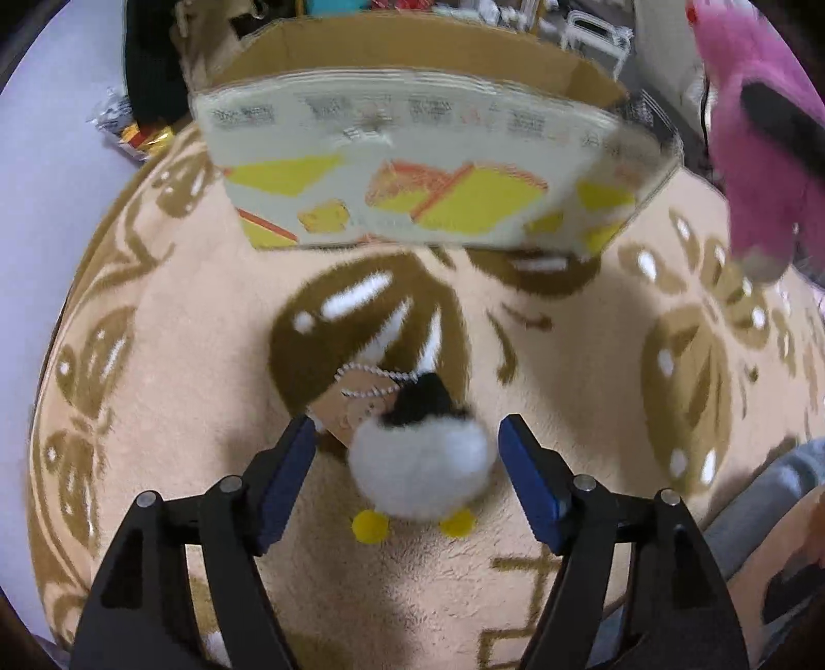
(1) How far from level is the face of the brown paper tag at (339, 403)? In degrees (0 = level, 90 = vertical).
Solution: 2°
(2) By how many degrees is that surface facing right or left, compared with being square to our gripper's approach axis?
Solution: right by 3°
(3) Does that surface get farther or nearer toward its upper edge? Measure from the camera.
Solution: farther
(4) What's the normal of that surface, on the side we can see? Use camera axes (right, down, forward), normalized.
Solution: (0.06, -0.40, -0.91)
